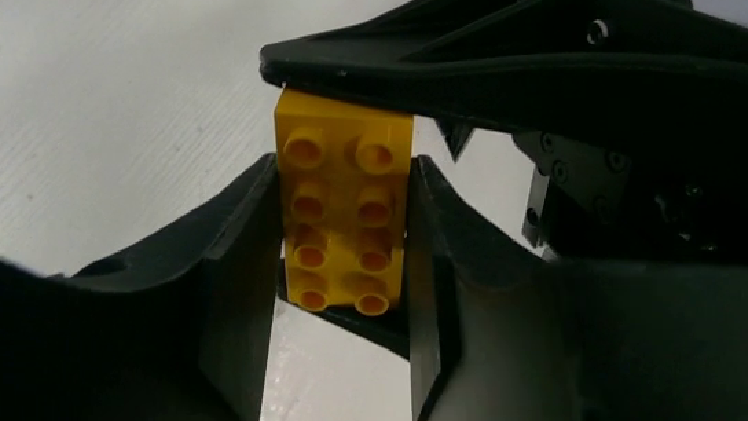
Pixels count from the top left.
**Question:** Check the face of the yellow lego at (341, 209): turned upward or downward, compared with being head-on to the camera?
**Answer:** Downward

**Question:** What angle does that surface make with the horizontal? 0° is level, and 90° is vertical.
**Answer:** 55 degrees

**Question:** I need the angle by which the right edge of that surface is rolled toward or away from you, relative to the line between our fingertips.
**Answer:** 4 degrees toward me

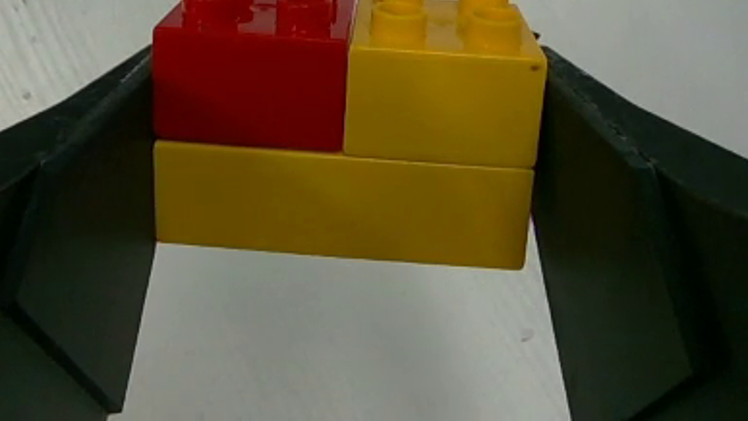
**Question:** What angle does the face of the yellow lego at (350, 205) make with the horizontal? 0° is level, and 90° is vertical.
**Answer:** 25 degrees

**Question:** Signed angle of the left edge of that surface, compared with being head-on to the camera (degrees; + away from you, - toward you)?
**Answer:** 3

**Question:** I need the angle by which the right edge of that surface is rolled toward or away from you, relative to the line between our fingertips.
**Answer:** 2 degrees toward me

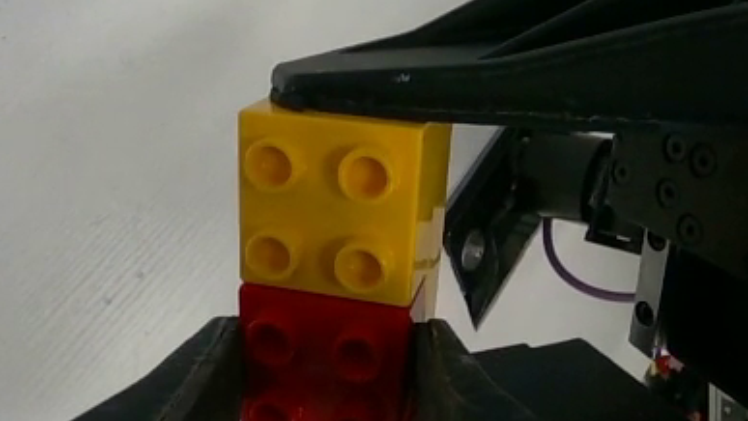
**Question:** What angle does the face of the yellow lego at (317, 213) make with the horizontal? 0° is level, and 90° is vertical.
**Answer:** 65 degrees

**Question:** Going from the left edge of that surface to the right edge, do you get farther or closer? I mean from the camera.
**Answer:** Closer

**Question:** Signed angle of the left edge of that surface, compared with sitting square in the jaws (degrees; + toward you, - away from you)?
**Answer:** -14

